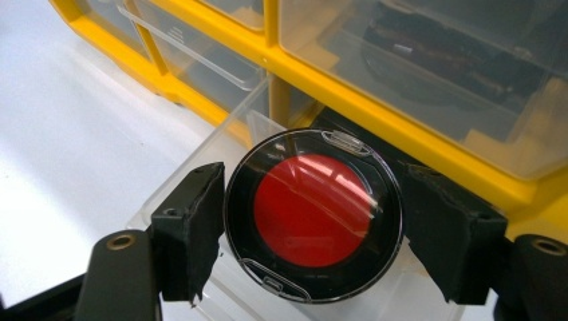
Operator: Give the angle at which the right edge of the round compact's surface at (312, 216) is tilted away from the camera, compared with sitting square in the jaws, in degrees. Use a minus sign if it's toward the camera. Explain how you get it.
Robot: Normal (right, down, forward): x=-0.01, y=-0.39, z=-0.92
Line between the fingertips: x=1.00, y=0.01, z=0.01
Result: -1
